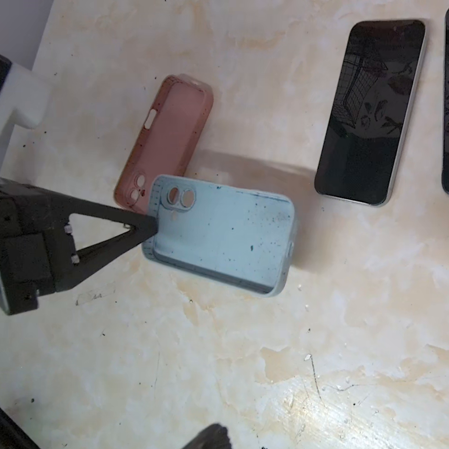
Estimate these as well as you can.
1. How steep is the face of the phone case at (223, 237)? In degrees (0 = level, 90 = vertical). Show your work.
Normal (right, down, forward): x=-0.70, y=-0.14, z=-0.70
Up: x=-0.70, y=-0.19, z=-0.69
Result: 3 deg.
